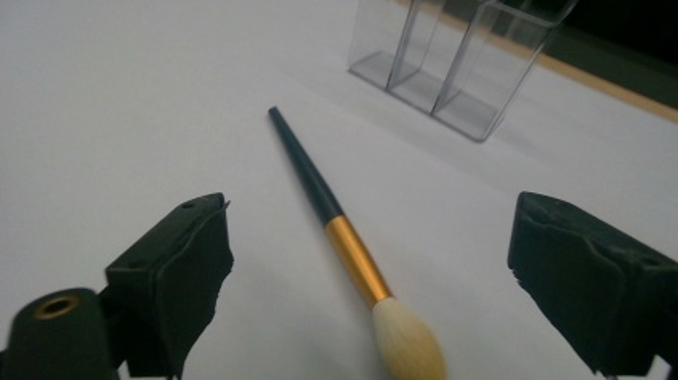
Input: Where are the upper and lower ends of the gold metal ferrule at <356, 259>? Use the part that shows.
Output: <332, 219> and <381, 302>
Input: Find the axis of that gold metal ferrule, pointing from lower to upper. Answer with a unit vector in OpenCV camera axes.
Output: x=-0.45, y=-0.71, z=0.54
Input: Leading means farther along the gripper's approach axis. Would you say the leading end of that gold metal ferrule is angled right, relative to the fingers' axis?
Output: No
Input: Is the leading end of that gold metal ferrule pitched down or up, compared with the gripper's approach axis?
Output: Up
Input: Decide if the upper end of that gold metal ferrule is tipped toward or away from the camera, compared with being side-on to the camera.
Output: Away
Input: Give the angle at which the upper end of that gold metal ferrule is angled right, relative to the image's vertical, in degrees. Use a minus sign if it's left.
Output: -31
